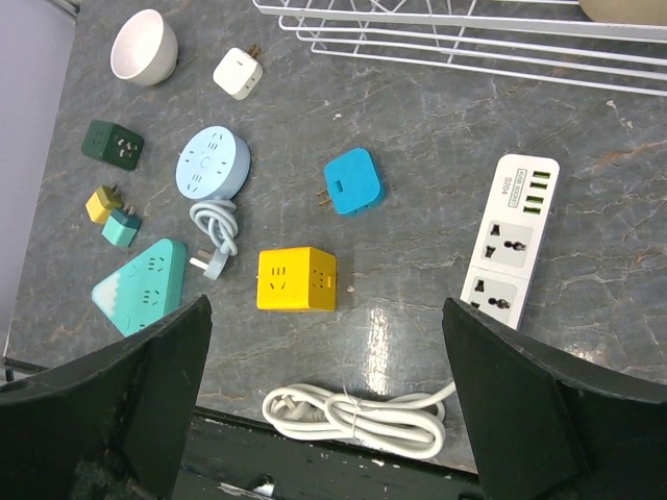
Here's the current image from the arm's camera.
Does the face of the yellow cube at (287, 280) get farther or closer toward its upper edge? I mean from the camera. farther
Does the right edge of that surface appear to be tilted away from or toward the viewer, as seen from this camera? toward the viewer
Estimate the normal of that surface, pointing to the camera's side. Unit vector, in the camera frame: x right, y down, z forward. (-0.43, -0.18, -0.88)
